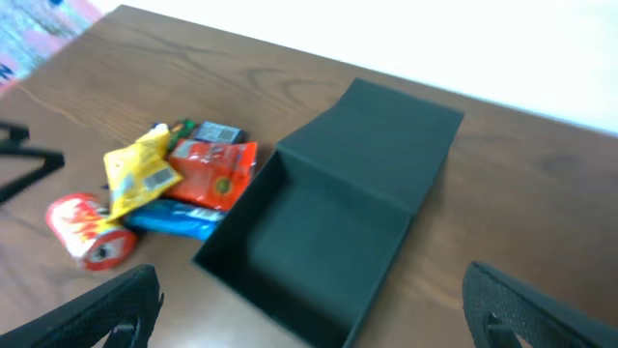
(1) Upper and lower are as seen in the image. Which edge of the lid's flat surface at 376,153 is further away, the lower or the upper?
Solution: upper
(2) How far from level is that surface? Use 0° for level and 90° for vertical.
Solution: 25°
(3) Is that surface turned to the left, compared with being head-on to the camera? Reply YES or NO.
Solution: NO
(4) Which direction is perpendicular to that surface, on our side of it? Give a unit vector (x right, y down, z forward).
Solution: (0.14, -0.78, -0.60)
